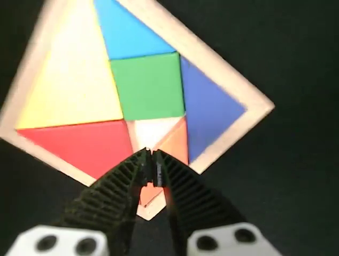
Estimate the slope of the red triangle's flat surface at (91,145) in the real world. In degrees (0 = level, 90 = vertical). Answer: 2°
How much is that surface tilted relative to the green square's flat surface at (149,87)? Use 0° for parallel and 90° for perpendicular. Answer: 3°
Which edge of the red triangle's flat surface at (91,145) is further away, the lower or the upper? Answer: lower
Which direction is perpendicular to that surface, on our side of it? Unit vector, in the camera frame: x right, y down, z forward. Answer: x=-0.05, y=0.46, z=-0.89
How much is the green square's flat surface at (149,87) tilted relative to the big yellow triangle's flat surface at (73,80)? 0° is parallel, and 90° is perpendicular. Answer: 1°
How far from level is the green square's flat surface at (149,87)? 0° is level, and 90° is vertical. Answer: 2°
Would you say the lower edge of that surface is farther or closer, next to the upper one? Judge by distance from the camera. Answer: farther
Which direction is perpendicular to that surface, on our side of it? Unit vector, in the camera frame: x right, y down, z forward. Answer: x=-0.05, y=0.42, z=-0.91
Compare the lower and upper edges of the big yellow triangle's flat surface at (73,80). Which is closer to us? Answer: upper
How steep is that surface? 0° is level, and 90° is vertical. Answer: 2°
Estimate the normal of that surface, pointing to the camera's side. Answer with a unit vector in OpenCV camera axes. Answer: x=-0.04, y=0.42, z=-0.91
